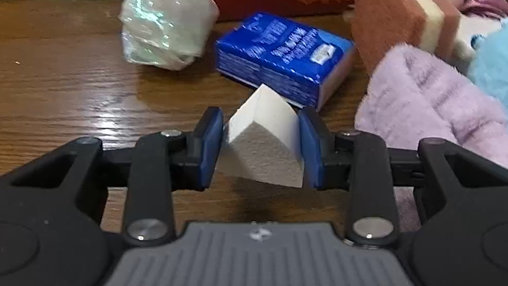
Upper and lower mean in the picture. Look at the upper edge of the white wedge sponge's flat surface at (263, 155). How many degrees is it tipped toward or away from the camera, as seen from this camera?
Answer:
Toward by 44°
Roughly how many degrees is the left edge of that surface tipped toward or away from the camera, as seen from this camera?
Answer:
Away by 6°
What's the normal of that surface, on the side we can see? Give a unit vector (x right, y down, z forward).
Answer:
x=-0.10, y=0.67, z=-0.74
